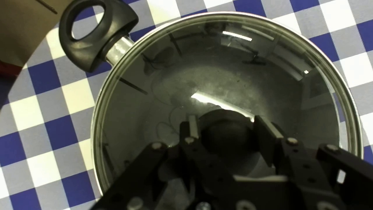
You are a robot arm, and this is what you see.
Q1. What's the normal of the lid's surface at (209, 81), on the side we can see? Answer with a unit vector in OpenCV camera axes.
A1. (-0.05, -0.02, -1.00)

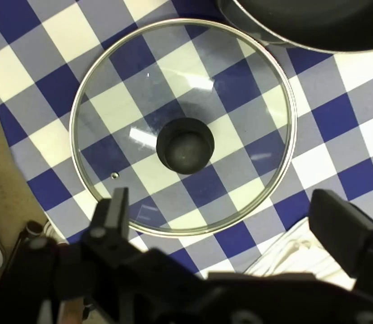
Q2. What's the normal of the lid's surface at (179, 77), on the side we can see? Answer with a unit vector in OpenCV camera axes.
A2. (0.11, 0.35, -0.93)

